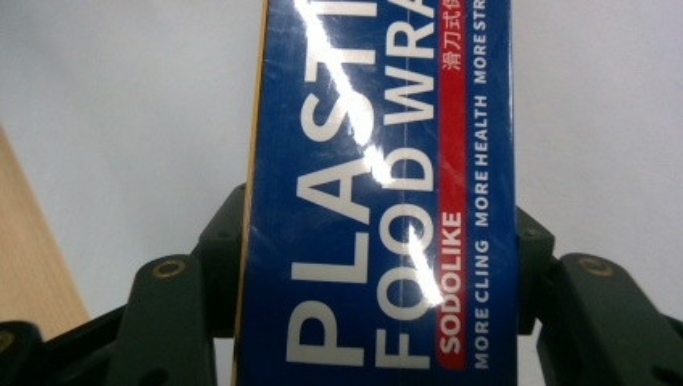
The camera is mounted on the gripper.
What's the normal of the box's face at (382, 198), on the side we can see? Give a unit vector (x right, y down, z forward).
(-0.03, -0.15, -0.99)
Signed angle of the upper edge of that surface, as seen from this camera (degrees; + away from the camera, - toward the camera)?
8
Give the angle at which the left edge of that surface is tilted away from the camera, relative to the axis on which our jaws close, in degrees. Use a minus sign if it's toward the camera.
2
